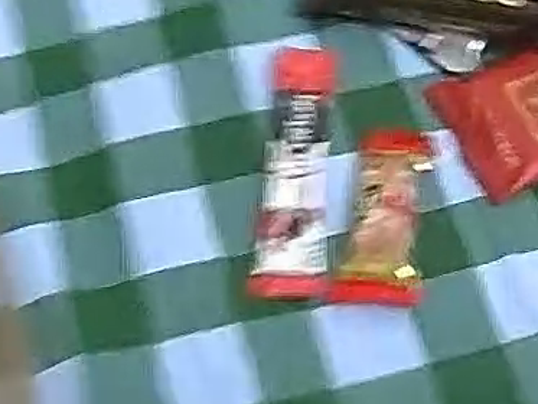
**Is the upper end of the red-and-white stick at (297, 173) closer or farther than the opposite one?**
Farther

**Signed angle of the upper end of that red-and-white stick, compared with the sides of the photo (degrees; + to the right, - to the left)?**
3

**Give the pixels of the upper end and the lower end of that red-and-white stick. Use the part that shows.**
(304, 44) and (289, 302)

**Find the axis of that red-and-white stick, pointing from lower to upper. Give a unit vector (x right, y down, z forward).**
x=0.06, y=-0.88, z=0.48

